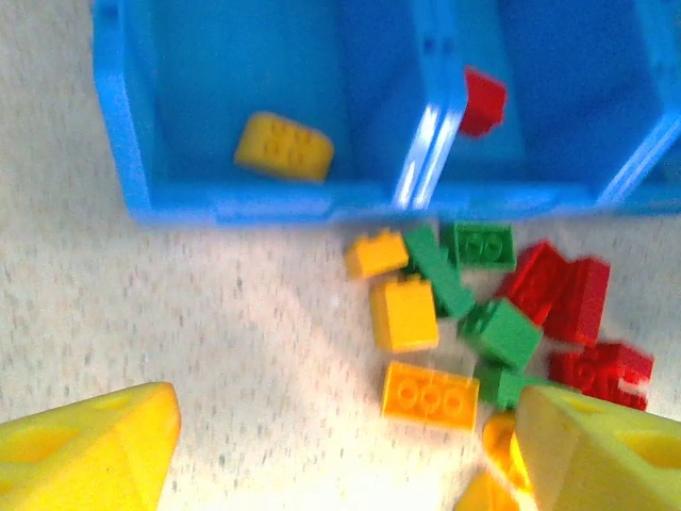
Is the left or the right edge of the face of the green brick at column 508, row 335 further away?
Right.

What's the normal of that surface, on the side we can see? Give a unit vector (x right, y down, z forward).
(0.25, -0.19, -0.95)

